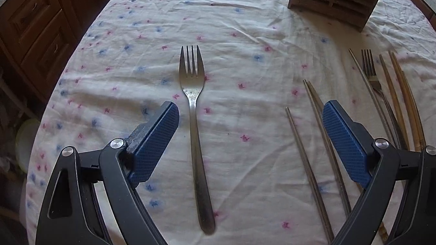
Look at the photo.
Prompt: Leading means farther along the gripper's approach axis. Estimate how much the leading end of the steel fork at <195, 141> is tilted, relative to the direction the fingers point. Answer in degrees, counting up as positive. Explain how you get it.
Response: Ends: upper <191, 45>; lower <209, 234>
Axis, lower to upper (right, down, forward): x=-0.11, y=-0.92, z=0.39
Fingers: x=0.13, y=-0.60, z=0.79
Result: 31

